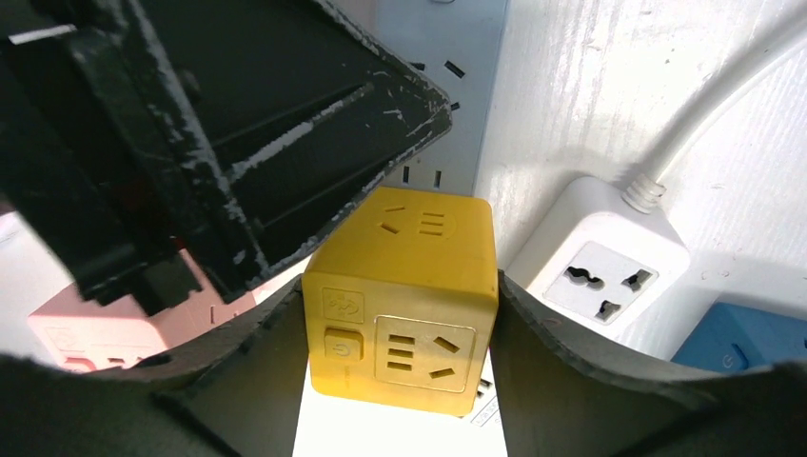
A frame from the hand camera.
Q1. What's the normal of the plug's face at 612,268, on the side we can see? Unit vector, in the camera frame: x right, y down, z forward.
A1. x=-0.19, y=0.49, z=-0.85

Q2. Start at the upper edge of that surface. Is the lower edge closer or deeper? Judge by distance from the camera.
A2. deeper

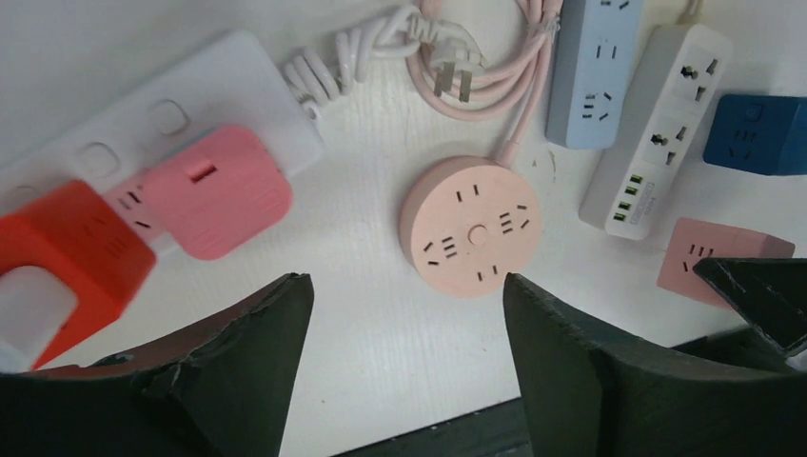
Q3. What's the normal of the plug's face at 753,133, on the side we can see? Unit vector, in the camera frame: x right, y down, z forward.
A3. x=-0.96, y=0.04, z=-0.28

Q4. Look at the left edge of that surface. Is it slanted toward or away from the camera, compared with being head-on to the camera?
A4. away from the camera

